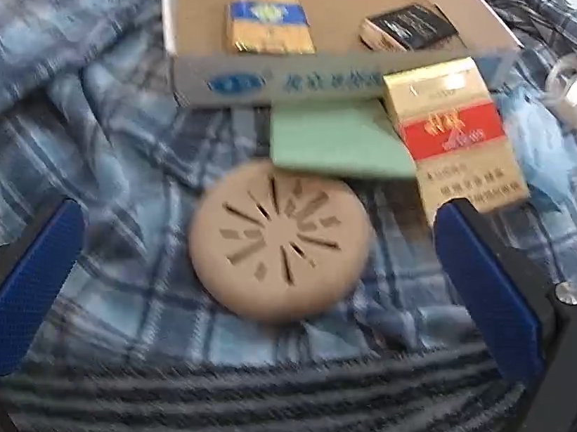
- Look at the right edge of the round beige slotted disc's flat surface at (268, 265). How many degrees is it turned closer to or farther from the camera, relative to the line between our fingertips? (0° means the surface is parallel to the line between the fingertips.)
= 1 degree closer to the camera
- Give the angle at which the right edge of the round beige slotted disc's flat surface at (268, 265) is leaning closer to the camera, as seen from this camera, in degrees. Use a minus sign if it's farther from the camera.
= -2
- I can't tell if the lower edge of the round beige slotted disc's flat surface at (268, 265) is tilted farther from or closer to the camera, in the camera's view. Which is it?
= closer to the camera
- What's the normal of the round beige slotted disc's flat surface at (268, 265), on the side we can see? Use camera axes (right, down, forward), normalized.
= (0.06, -0.46, -0.88)
